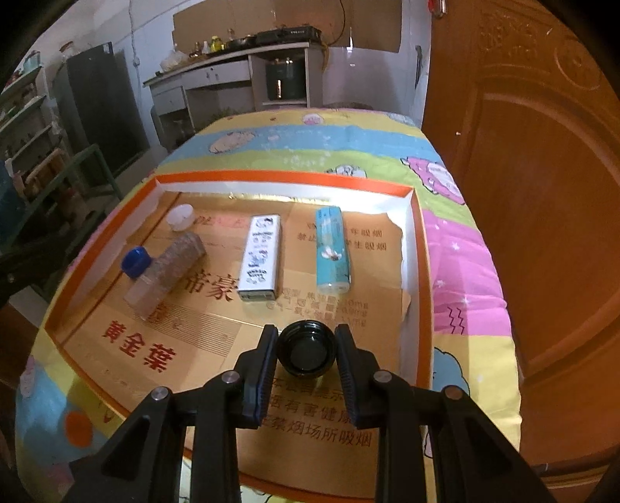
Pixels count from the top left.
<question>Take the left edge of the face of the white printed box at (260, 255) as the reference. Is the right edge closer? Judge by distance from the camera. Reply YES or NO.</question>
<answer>YES</answer>
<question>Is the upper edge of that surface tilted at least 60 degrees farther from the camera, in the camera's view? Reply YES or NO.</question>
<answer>NO</answer>
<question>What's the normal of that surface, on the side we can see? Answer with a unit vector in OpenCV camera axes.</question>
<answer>[-0.08, -0.67, -0.74]</answer>
